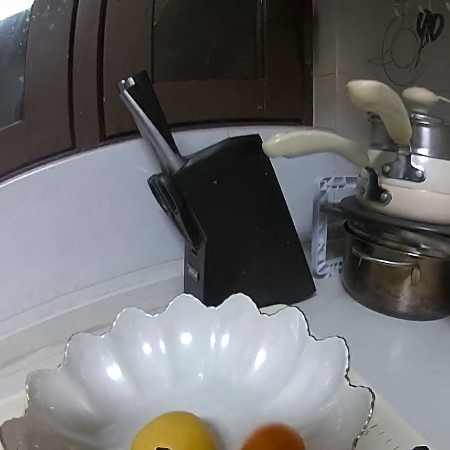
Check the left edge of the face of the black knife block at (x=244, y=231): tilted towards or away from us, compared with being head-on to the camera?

Towards

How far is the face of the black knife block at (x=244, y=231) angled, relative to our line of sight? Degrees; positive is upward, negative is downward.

-12

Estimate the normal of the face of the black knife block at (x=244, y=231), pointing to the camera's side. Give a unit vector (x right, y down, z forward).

(0.37, 0.17, -0.91)

